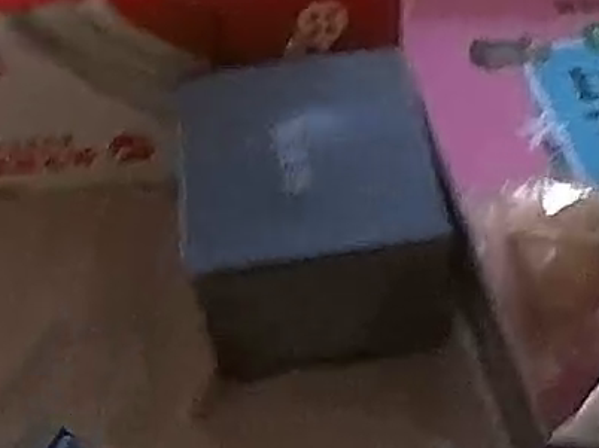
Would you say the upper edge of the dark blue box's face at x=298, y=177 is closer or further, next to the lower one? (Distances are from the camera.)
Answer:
Further.
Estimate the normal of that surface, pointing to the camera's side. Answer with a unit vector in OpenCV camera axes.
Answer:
x=-0.07, y=-0.55, z=-0.83
